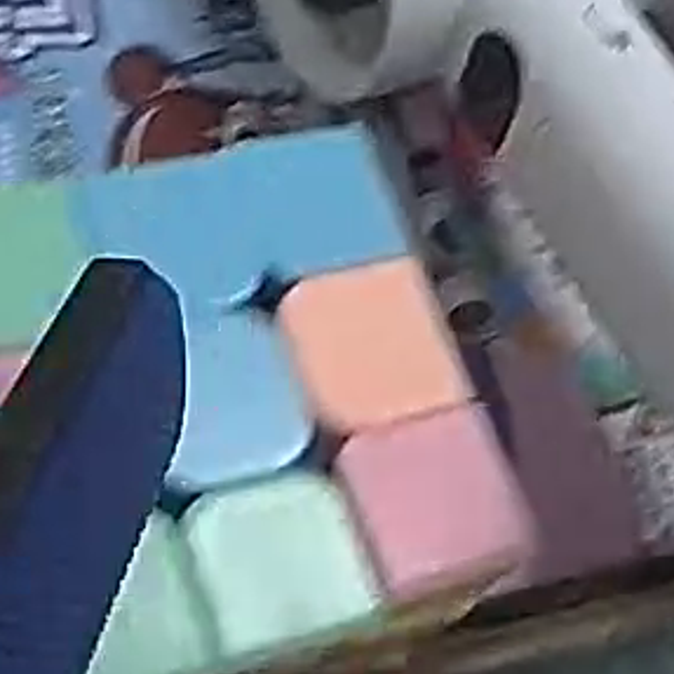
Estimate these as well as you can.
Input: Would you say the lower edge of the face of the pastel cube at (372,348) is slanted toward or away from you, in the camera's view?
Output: toward
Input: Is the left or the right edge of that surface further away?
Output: right
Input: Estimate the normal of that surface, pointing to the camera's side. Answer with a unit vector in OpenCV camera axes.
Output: (0.27, -0.35, -0.90)
